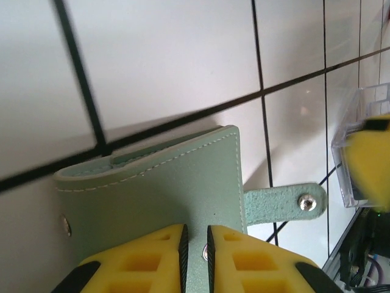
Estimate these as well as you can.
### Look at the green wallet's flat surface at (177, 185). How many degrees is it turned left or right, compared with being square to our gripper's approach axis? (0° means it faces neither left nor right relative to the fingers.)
Right by 42 deg

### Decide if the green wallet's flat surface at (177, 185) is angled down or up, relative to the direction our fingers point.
Up

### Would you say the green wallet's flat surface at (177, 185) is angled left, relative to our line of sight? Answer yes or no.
No

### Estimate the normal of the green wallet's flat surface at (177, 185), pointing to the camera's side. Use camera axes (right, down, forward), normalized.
x=0.64, y=0.07, z=-0.77

